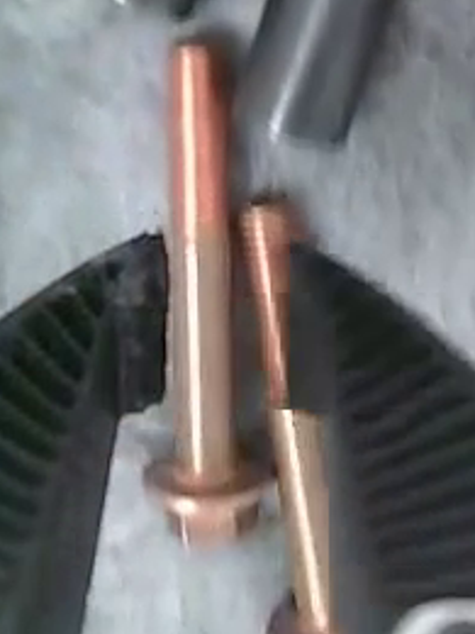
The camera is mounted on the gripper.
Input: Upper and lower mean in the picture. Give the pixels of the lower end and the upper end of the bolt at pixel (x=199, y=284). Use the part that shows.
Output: (x=206, y=545) and (x=193, y=44)
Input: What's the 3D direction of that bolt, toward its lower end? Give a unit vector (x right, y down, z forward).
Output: x=0.02, y=0.94, z=0.34
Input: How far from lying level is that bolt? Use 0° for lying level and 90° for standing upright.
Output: 0 degrees.
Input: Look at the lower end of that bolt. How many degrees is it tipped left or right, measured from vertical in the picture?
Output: Right by 1 degree.
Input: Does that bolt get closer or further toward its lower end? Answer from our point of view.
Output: Further.
